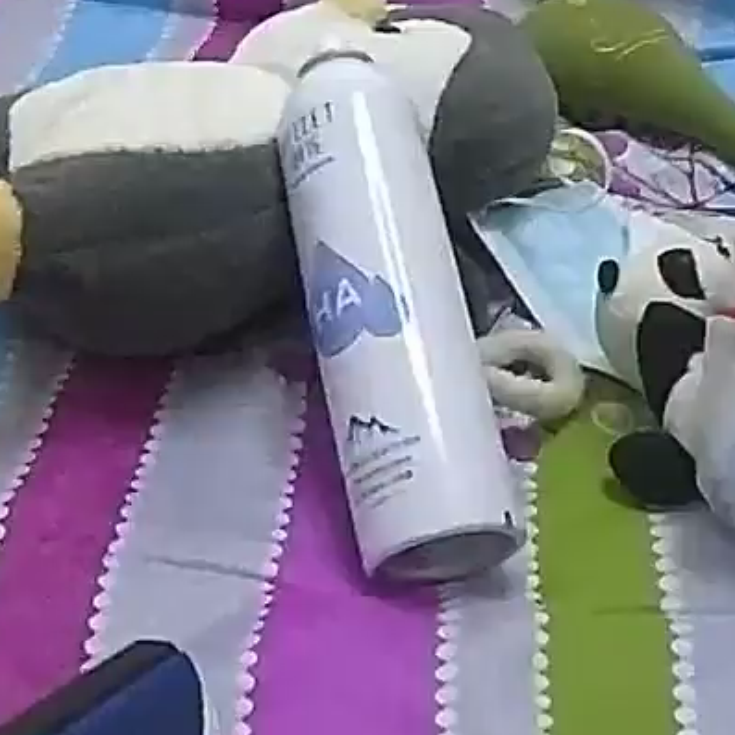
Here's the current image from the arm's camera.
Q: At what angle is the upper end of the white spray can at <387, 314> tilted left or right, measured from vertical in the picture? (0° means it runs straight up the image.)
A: Left by 12 degrees
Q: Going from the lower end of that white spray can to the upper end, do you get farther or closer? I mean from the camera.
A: Farther
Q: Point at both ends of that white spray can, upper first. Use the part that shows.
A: <332, 47> and <449, 580>
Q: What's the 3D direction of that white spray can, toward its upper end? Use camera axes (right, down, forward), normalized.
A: [-0.19, -0.88, 0.44]
